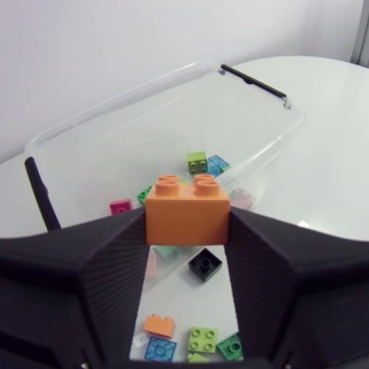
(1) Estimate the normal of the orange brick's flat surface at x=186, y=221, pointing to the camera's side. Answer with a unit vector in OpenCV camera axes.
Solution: x=0.01, y=0.27, z=-0.96
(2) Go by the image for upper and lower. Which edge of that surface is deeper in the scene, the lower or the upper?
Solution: Lower
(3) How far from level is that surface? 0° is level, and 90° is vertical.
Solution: 54 degrees
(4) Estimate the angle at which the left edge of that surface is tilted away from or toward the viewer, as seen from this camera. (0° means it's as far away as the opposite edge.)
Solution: 1 degree toward
